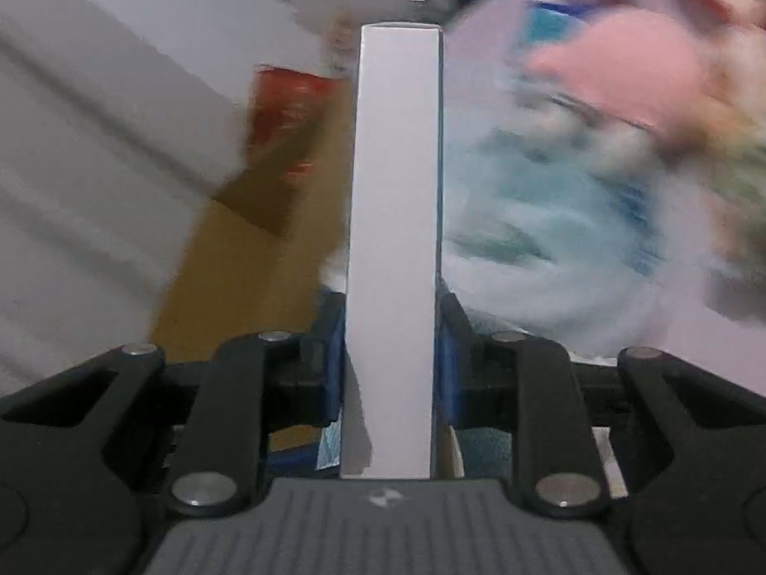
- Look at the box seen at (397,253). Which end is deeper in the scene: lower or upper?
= upper
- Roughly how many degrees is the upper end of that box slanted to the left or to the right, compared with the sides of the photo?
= right by 3 degrees
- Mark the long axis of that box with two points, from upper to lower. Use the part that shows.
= (408,24) and (385,480)
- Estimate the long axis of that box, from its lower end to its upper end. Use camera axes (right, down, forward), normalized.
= [0.05, -1.00, 0.07]
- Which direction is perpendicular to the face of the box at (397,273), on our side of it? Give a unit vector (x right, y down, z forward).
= [-0.04, -0.07, -1.00]
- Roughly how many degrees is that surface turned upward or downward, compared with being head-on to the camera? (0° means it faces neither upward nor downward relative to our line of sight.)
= up by 5 degrees
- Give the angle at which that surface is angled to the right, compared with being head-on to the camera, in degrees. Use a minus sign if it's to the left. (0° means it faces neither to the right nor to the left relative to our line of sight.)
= -1
